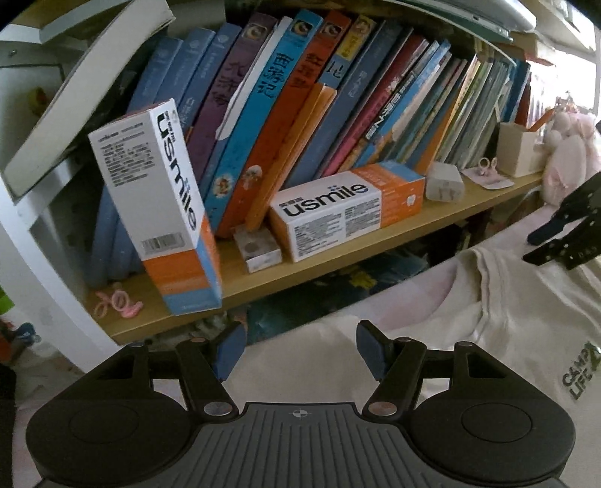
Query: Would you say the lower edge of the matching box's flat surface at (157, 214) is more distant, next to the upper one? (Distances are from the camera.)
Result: yes
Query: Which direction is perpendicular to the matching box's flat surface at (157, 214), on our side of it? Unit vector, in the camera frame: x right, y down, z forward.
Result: x=0.24, y=0.57, z=-0.79
